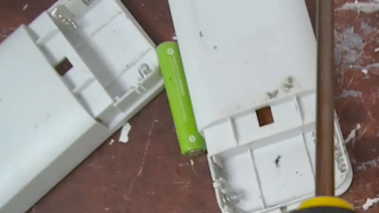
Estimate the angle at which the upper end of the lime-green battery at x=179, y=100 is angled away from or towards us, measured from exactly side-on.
Away from us by 24 deg.

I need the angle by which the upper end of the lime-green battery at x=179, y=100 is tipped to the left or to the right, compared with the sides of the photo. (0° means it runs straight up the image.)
To the left by 14 deg.

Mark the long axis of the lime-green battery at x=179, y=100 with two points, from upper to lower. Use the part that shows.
x=165, y=42 and x=193, y=154

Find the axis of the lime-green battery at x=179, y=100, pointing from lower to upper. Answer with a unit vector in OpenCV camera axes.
[-0.20, -0.90, 0.39]

